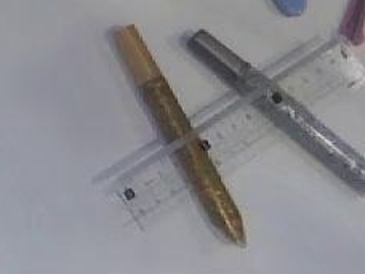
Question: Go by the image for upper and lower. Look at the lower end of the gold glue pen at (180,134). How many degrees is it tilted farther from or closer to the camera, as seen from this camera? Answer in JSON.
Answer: {"direction": "none", "degrees": 0}

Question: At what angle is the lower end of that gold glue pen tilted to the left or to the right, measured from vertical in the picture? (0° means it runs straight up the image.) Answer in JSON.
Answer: {"direction": "right", "degrees": 29}

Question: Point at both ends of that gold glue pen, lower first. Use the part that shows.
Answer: (242,245) and (121,29)

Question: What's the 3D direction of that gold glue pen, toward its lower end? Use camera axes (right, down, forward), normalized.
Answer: [0.46, 0.89, 0.00]

